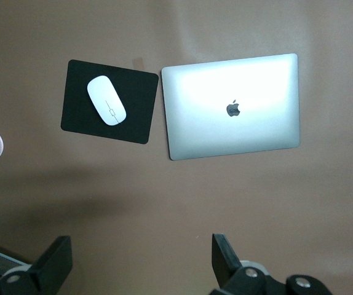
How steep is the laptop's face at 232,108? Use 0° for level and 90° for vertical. 0 deg
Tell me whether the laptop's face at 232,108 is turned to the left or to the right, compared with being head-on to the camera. Right
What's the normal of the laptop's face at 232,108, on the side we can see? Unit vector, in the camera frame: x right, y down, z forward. (0.07, 0.14, -0.99)
